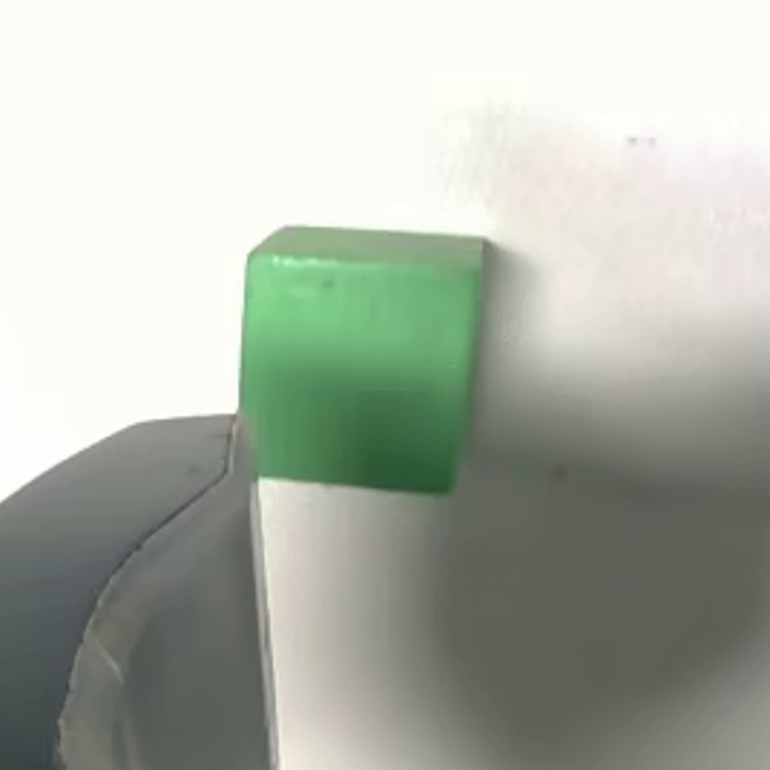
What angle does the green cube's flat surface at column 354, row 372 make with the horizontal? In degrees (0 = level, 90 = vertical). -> 1 deg
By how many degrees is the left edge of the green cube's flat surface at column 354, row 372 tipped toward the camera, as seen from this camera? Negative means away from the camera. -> -6
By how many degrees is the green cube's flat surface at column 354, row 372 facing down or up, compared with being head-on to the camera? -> 13 deg down
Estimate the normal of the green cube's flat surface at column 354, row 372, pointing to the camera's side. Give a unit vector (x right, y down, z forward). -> x=-0.08, y=0.24, z=-0.97
